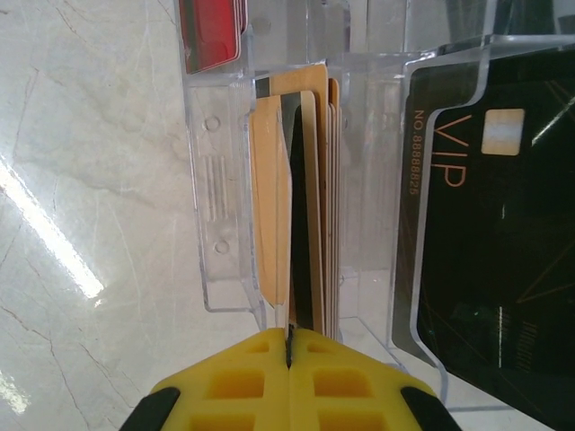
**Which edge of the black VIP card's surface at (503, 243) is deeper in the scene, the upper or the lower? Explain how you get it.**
Normal (right, down, forward): (-0.72, 0.19, -0.67)
Result: Lower.

